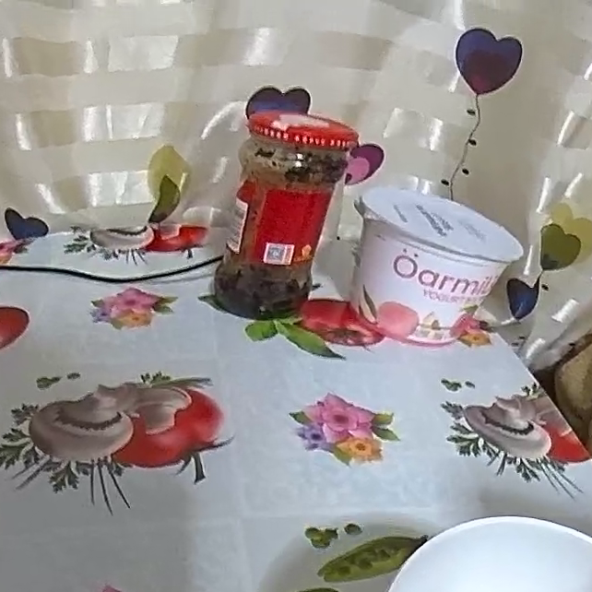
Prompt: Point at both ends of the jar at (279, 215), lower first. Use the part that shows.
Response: (258, 320) and (306, 114)

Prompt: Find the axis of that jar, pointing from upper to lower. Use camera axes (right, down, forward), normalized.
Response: x=-0.17, y=0.87, z=0.46

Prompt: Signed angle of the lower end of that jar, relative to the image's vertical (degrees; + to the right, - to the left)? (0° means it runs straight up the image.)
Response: -13

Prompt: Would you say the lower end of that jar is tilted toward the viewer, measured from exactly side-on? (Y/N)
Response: N

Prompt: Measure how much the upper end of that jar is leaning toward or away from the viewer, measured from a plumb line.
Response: Toward by 1 degree.

